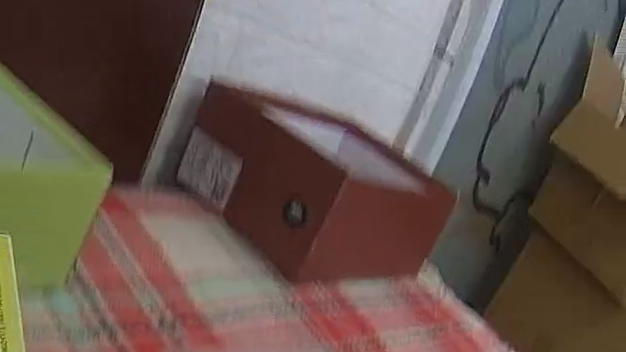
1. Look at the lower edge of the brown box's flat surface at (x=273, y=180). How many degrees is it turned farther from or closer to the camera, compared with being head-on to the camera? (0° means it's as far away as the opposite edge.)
closer by 4 degrees
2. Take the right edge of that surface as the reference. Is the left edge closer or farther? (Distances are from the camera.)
farther
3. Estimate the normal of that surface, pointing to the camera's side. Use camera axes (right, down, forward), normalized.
[-0.53, -0.06, -0.85]
